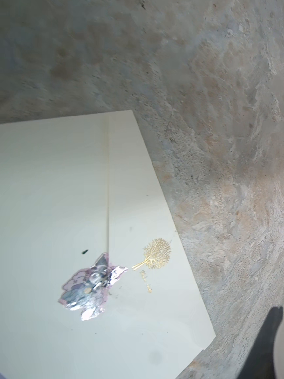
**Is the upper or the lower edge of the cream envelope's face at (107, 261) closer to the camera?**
upper

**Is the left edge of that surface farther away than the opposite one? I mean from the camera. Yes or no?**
no

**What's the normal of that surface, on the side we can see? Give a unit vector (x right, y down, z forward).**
[0.34, 0.10, -0.94]

